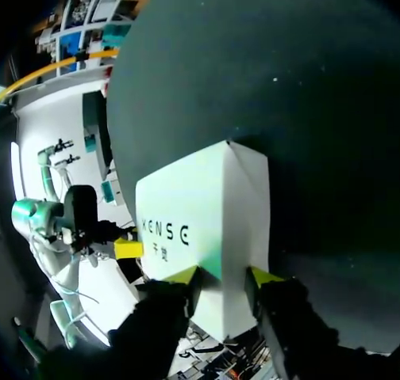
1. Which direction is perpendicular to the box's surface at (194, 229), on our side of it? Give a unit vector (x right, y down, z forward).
[-0.80, -0.01, -0.61]
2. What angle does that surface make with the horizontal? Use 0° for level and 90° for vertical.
17°
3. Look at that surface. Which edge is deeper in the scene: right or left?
The left edge
